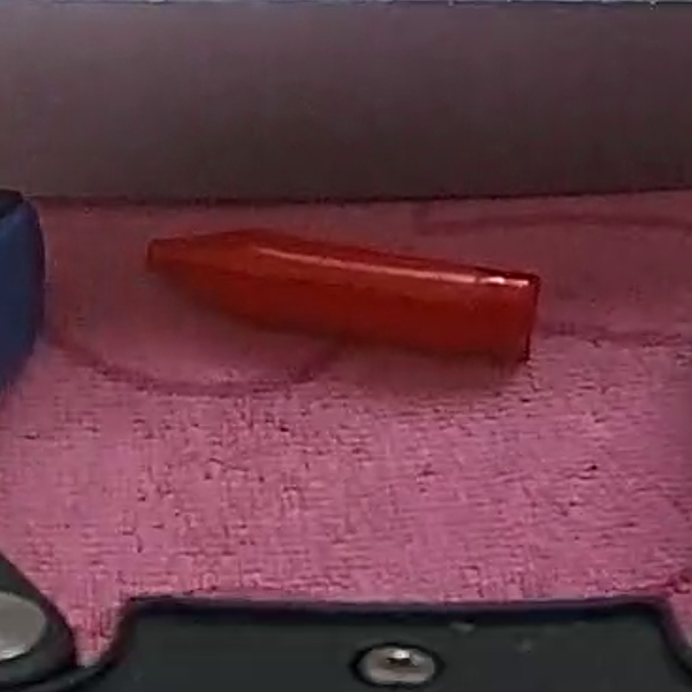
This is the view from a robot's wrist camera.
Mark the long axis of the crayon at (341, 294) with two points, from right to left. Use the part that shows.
(536, 328) and (147, 254)
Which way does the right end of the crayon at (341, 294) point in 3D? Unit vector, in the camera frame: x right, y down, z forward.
[0.98, 0.19, -0.07]
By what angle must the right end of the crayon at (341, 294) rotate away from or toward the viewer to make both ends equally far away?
Turn it 5° away from the viewer.
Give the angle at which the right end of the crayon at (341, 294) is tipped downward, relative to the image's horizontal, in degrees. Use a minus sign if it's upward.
11
